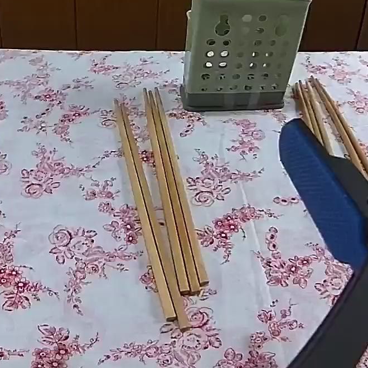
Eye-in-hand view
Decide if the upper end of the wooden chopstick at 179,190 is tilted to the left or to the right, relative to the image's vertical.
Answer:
To the left
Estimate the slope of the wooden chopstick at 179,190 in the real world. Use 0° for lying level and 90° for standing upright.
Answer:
1°
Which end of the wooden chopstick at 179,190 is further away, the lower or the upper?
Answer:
The upper end
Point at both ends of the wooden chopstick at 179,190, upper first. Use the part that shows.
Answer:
155,88 and 202,290
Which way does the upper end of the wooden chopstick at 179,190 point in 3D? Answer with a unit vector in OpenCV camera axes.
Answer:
x=-0.18, y=-0.73, z=0.66
